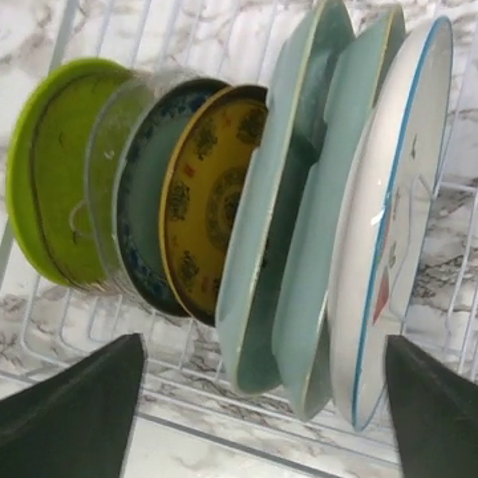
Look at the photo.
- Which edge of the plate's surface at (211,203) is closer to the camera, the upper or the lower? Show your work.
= Normal (right, down, forward): (0.80, 0.18, -0.57)
Result: The upper edge.
